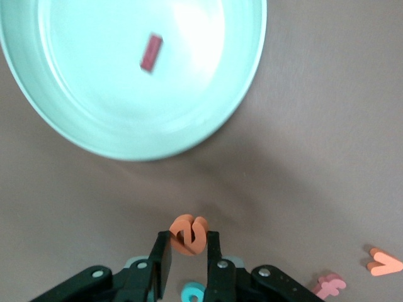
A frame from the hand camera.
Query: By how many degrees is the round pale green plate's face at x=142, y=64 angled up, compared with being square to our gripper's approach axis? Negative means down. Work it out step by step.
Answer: Normal (right, down, forward): (-0.13, 0.20, -0.97)
Fingers: (0.01, -0.08, 1.00)
Result: -7
